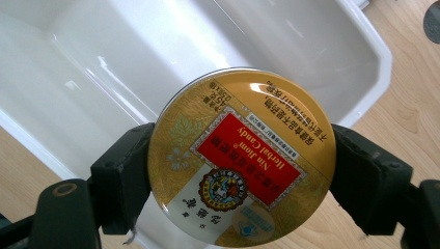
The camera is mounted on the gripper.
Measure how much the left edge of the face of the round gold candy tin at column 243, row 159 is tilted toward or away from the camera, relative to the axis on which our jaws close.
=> 2 degrees toward
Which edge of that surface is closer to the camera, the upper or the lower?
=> upper
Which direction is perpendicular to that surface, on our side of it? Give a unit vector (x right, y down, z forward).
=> x=0.05, y=0.20, z=-0.98
